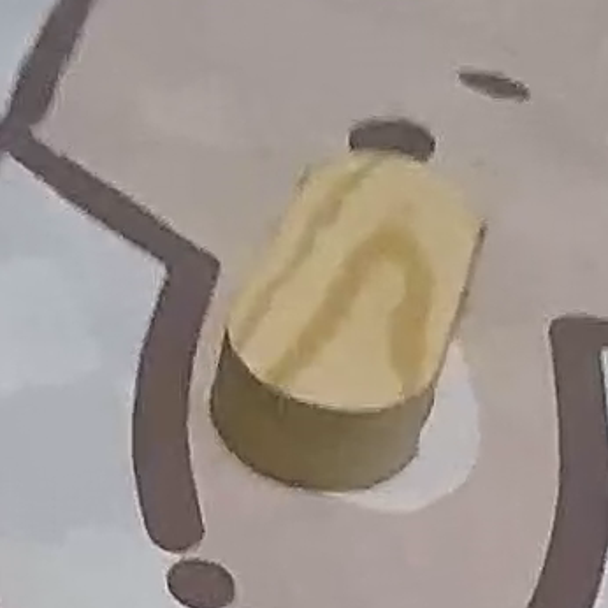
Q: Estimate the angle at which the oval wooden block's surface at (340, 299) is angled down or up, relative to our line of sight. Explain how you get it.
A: Normal (right, down, forward): (0.16, -0.75, -0.64)
Result: 50° up
